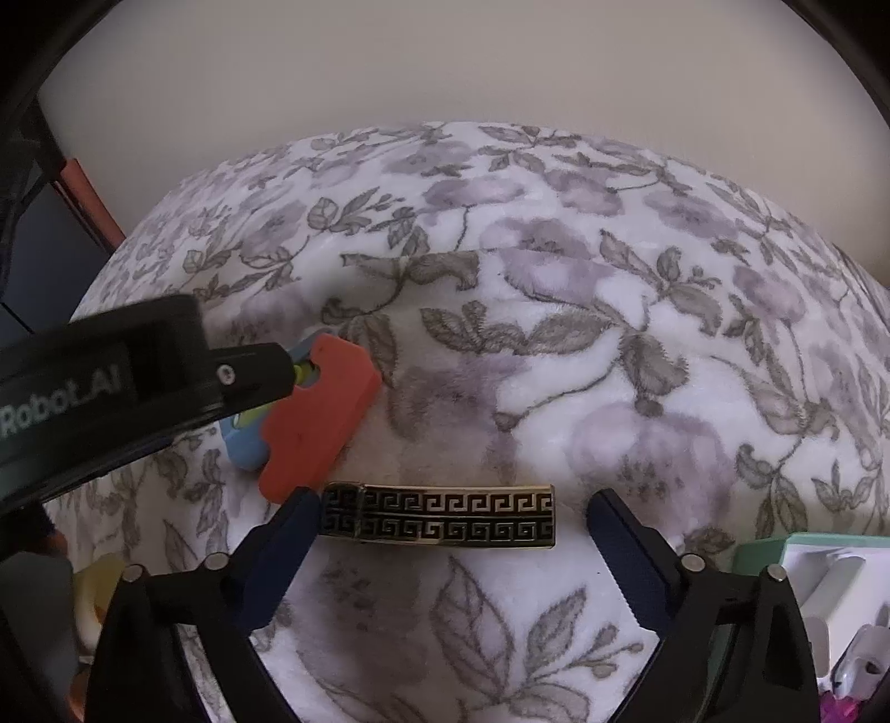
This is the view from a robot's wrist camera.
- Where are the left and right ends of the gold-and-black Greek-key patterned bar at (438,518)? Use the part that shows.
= (320,511) and (555,514)
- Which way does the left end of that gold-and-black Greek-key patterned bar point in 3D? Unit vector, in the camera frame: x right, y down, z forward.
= x=-0.99, y=0.05, z=0.14
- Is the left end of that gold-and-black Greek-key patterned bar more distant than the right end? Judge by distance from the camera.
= yes
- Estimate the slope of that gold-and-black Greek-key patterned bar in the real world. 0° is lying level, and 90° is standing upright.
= 1 deg
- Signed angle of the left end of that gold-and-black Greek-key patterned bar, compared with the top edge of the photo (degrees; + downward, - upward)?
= -1
